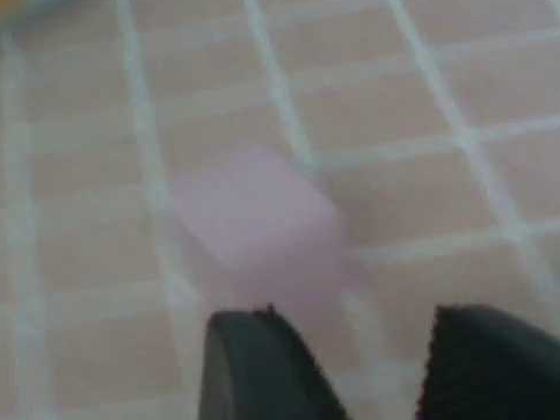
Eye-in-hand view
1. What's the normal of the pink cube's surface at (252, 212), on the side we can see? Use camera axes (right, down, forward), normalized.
[-0.16, -0.66, -0.74]
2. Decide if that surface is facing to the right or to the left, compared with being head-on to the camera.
To the left
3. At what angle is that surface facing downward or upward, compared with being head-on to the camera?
42° upward
